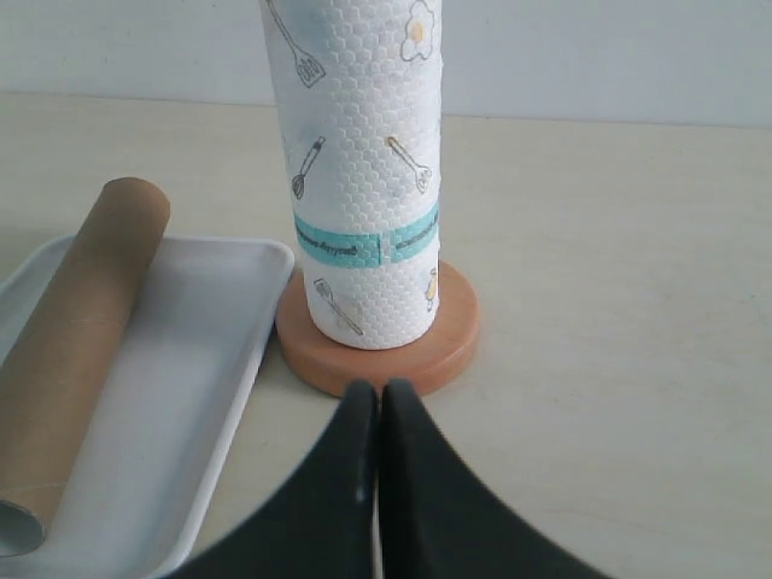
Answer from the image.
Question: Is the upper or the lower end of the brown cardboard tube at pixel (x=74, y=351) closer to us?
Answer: Lower.

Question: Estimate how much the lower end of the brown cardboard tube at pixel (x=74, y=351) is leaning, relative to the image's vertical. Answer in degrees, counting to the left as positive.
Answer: 19

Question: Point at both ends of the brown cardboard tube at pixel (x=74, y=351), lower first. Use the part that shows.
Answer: (x=6, y=555) and (x=134, y=176)

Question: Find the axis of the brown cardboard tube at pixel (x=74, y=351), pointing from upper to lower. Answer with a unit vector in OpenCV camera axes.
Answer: (0.11, 0.71, -0.69)

